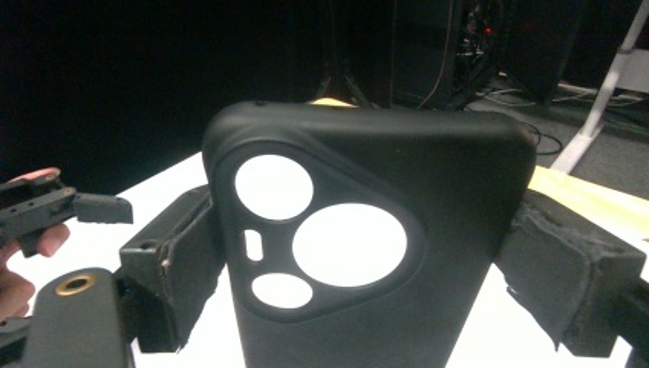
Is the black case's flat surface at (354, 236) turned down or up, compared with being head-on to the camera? down
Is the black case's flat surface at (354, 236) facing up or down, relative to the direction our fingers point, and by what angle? 8° down
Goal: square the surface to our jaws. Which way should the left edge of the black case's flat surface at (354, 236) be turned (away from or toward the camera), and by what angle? 0°
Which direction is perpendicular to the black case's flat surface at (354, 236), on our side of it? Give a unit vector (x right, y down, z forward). [0.01, 0.43, -0.90]
